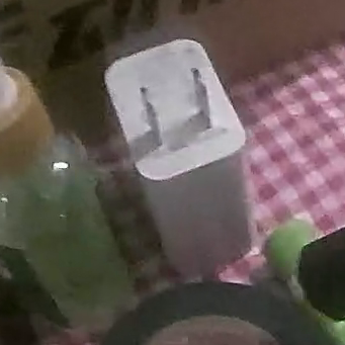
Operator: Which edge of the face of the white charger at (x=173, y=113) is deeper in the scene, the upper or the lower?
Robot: The upper edge
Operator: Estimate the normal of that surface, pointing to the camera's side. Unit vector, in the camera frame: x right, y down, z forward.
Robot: [-0.14, -0.57, -0.81]
